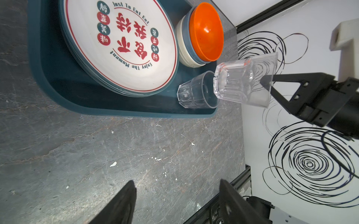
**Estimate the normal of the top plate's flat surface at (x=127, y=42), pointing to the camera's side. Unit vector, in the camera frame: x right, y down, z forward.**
[0.67, -0.09, -0.74]

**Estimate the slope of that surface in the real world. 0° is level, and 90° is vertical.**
2 deg

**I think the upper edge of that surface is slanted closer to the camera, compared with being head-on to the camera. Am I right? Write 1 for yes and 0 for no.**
0

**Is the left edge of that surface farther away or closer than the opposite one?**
closer

